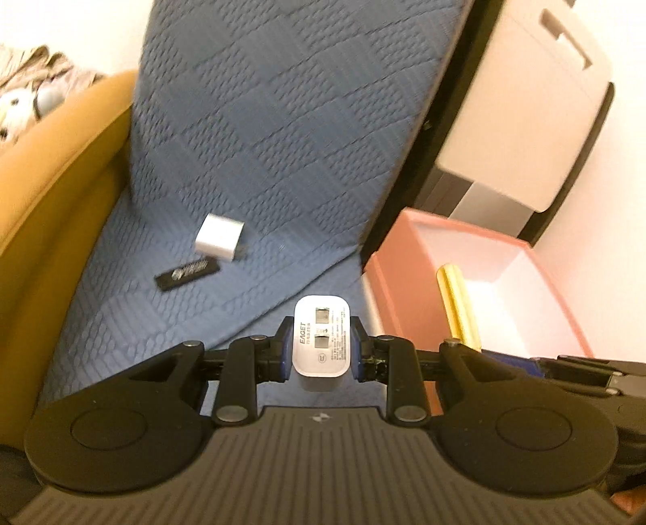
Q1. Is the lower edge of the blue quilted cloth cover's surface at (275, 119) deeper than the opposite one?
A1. Yep.

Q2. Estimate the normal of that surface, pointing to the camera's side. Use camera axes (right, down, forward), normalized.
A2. [0.11, 0.63, -0.77]

